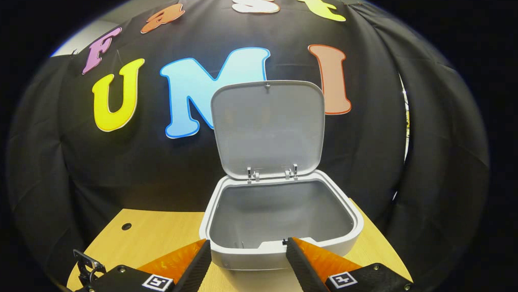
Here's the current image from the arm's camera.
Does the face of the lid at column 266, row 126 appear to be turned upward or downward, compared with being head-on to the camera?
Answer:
down
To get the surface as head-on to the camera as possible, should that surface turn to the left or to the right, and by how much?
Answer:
turn it left by 4°
